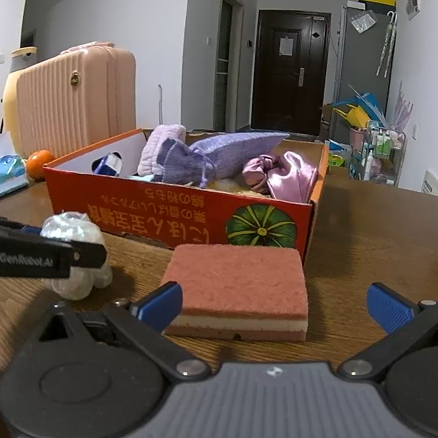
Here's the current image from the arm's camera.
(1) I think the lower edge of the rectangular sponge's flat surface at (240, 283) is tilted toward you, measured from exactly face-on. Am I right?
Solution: Yes
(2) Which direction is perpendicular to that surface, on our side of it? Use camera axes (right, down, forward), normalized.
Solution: [-0.03, -0.87, -0.50]
